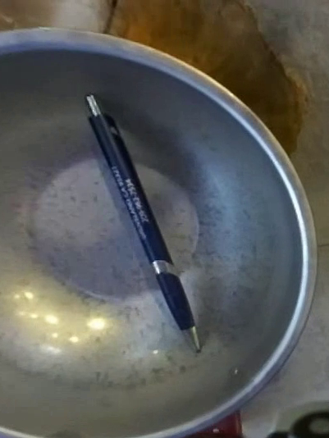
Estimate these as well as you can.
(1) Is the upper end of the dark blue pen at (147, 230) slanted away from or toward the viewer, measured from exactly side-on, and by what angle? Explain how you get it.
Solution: Ends: upper (90, 94); lower (198, 351)
Axis, lower to upper (right, down, forward): [-0.33, -0.94, -0.11]
Result: Toward the viewer by 7°.
